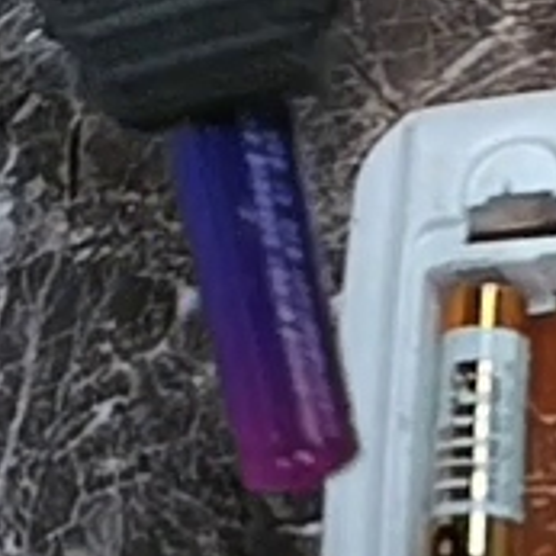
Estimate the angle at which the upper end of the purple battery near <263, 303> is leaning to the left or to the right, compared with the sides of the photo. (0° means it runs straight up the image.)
To the left by 12 degrees.
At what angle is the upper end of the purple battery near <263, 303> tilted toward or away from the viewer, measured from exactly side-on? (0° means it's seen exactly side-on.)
Toward the viewer by 5 degrees.
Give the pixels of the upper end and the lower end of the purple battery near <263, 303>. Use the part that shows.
<227, 113> and <305, 492>
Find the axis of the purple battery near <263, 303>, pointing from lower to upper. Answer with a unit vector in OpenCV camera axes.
(-0.21, -0.98, -0.06)
